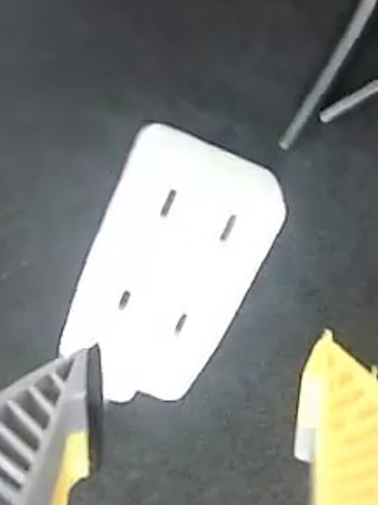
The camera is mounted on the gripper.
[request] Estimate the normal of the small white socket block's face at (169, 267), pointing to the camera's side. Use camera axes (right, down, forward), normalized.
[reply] x=-0.11, y=0.42, z=-0.90
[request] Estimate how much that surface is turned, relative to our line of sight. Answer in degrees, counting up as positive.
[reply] -26
